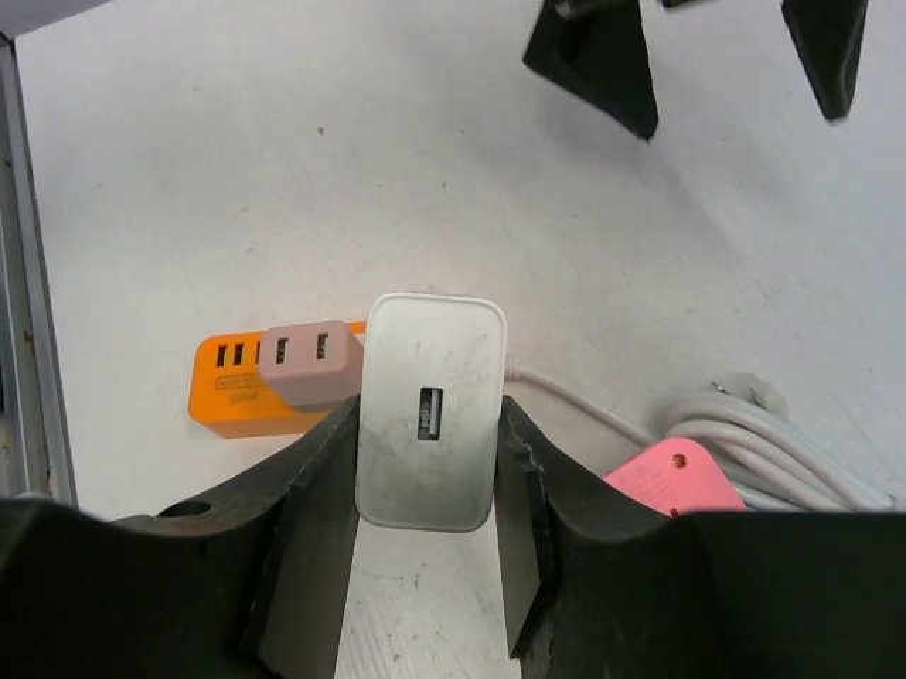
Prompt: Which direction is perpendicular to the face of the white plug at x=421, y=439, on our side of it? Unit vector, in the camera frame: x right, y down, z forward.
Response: (0.04, 0.01, -1.00)

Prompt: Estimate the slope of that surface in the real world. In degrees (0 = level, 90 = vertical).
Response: 27 degrees

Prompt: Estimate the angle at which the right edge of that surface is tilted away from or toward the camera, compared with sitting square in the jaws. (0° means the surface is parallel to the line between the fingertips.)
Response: away by 2 degrees

